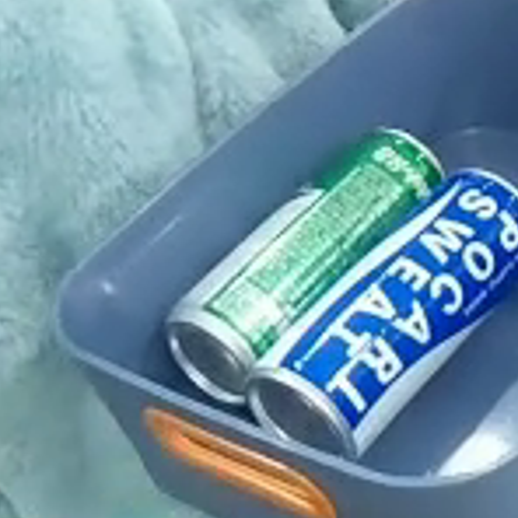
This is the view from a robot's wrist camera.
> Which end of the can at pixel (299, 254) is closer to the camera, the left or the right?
left
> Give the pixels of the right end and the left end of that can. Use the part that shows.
(423, 143) and (180, 369)
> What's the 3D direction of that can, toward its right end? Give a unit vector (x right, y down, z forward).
[0.65, -0.62, 0.45]
